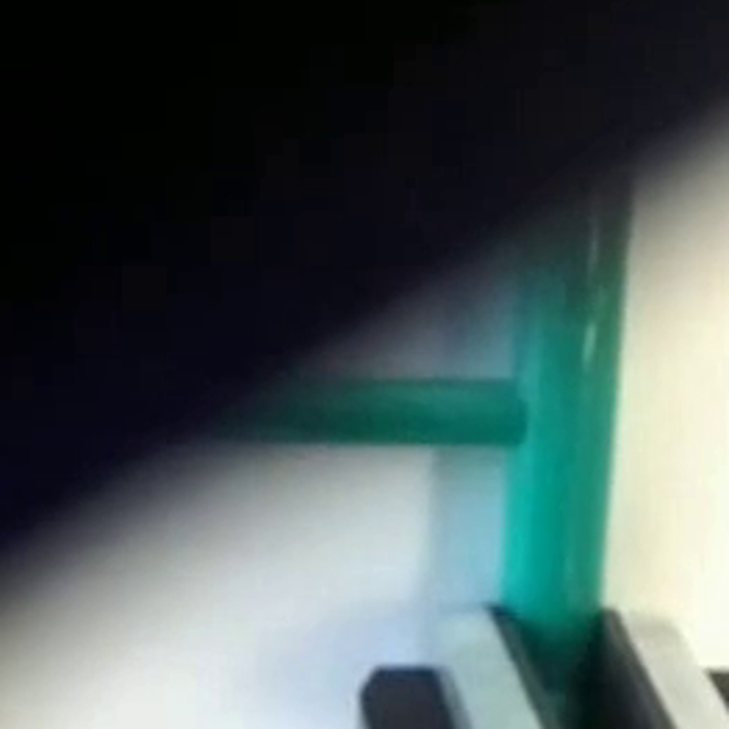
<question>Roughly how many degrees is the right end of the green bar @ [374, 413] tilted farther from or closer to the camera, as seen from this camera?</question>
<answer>farther by 4 deg</answer>
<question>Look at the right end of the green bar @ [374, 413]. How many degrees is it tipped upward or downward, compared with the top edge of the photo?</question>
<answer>up by 1 deg</answer>
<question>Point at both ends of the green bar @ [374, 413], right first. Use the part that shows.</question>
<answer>[525, 410] and [225, 416]</answer>
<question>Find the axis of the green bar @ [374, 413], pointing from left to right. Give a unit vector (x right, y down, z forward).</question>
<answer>x=1.00, y=-0.02, z=0.07</answer>
